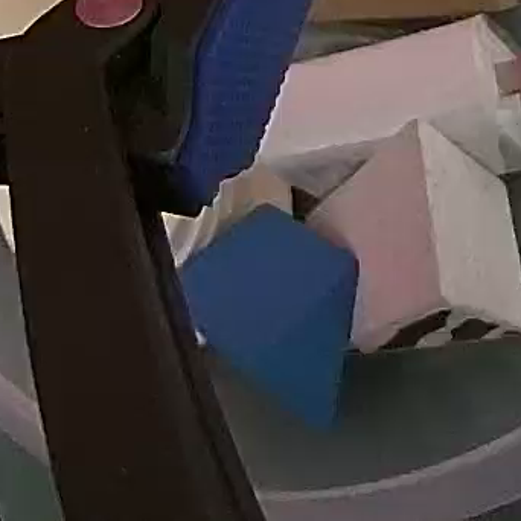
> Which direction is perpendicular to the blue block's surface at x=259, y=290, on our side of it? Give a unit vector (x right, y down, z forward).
(-0.43, -0.57, -0.70)
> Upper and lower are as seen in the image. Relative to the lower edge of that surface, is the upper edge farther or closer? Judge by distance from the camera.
farther
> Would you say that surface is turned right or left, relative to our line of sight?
left
